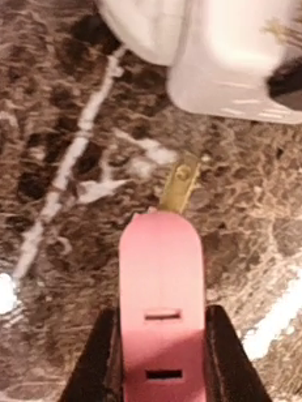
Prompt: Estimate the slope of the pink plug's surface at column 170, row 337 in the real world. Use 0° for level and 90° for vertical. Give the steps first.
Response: Normal (right, down, forward): x=0.02, y=-0.09, z=-1.00
Up: x=-0.02, y=0.01, z=-1.00
Result: 6°

